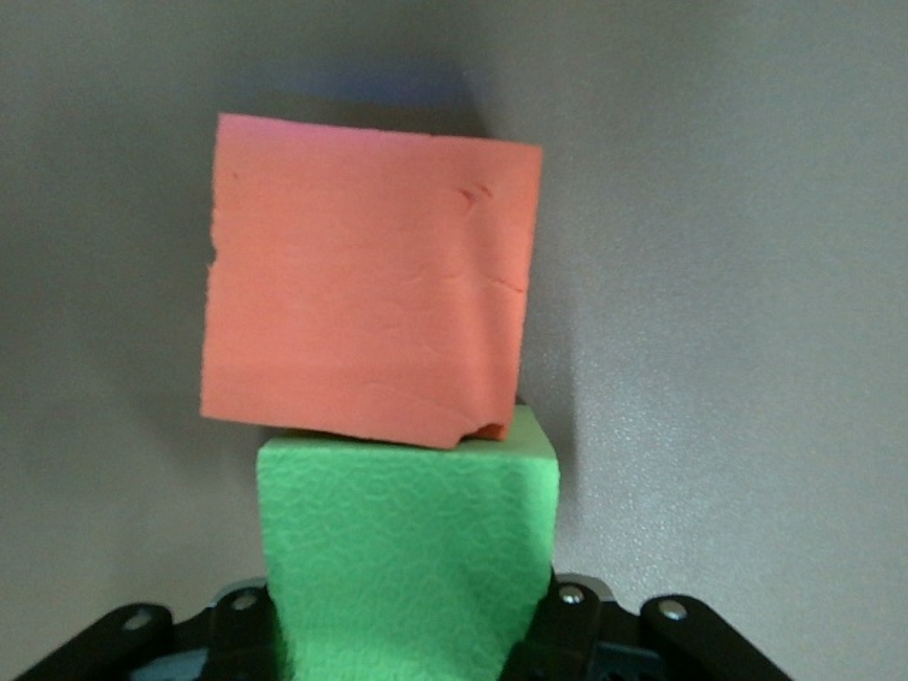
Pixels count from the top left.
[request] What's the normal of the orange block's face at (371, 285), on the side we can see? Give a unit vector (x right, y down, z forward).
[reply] (-0.05, 0.05, -1.00)
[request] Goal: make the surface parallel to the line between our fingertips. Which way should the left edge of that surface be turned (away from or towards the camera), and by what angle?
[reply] turn it 3 degrees towards the camera
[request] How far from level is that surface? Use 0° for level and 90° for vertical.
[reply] 2 degrees
